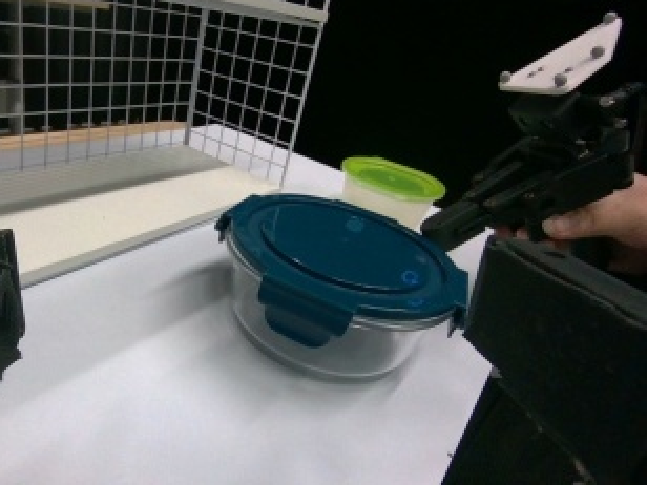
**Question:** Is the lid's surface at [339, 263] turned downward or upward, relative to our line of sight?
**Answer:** Upward

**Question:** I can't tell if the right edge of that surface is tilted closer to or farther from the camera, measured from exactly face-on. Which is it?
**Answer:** Farther from the camera

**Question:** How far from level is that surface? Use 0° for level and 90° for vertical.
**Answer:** 1 degree

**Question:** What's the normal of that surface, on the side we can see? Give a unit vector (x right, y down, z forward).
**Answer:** (0.27, -0.86, -0.43)

